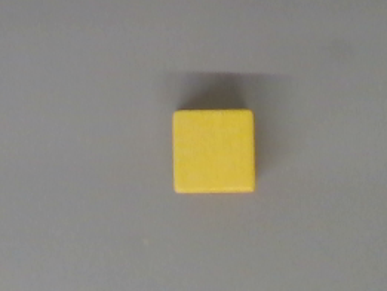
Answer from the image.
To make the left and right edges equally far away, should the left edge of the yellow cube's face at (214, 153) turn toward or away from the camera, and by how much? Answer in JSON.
{"turn": "away", "degrees": 2}

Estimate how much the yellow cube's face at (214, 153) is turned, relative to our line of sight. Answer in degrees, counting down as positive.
5

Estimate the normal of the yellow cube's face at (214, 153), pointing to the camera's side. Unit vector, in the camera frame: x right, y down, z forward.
x=0.01, y=0.07, z=-1.00

